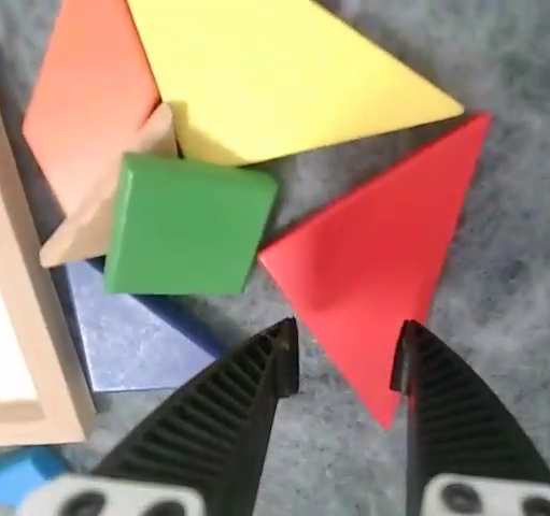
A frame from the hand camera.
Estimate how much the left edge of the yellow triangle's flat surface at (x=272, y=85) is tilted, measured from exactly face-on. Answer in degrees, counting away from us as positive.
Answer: 7
